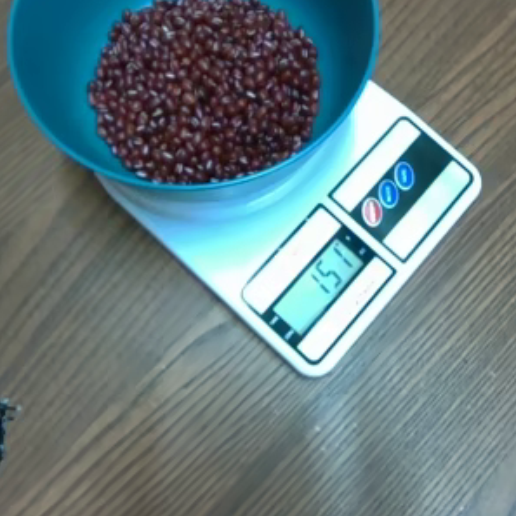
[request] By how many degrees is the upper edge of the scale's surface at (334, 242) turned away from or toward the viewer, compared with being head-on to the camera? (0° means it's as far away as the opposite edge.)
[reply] away by 11°
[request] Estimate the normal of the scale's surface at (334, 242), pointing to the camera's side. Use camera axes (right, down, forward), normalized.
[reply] (0.03, -0.17, -0.99)
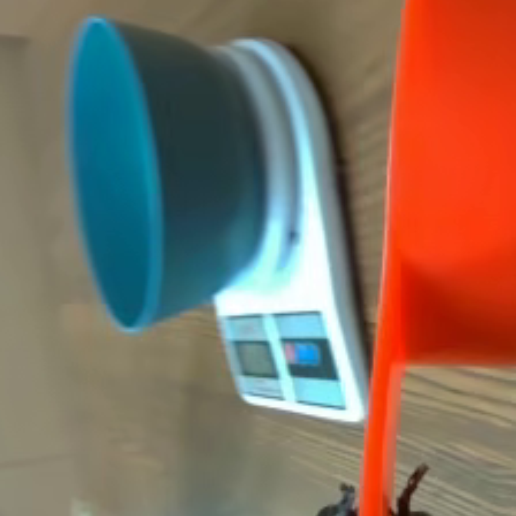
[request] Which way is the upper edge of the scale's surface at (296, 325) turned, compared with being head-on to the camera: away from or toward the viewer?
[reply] toward
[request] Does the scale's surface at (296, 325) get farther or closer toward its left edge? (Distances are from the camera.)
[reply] farther
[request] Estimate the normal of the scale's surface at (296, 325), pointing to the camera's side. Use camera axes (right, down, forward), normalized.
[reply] (-0.88, 0.20, -0.43)
